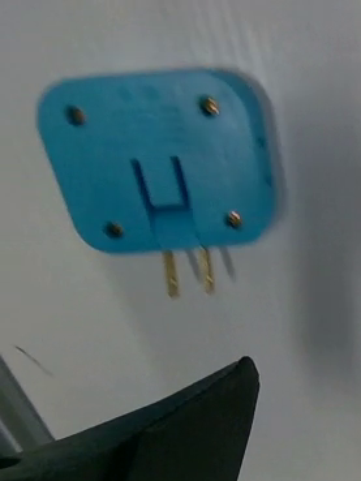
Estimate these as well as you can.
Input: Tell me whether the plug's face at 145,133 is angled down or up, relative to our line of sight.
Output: down
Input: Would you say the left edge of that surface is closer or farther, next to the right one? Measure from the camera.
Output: farther
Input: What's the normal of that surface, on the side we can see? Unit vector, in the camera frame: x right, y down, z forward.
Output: (-0.29, 0.33, -0.90)
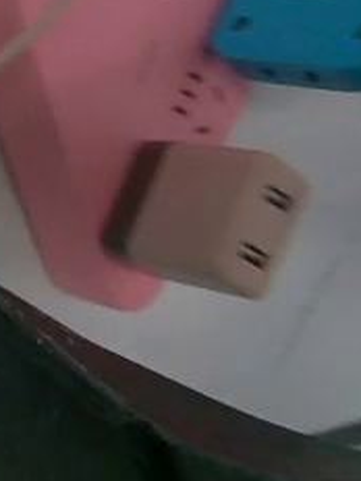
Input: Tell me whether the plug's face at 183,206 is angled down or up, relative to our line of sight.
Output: up
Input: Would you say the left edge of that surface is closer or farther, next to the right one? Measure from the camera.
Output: farther
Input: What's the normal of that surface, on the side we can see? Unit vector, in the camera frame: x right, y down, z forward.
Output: (-0.51, -0.36, -0.78)
